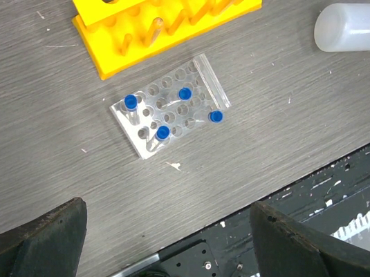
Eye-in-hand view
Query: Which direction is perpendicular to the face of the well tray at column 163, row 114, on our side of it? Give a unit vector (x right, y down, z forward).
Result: x=0.06, y=-0.06, z=-1.00
